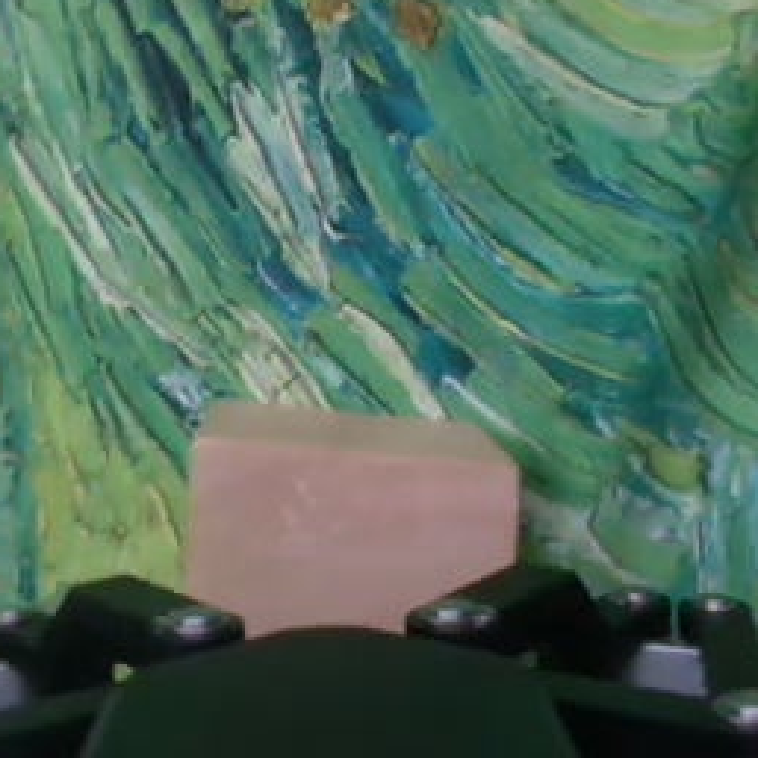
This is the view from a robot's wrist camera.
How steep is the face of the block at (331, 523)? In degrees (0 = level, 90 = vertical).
2 degrees.

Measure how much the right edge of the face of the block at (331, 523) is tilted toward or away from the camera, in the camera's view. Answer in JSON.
{"direction": "away", "degrees": 2}

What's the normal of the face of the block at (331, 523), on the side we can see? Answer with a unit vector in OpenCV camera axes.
[0.07, 0.06, -1.00]

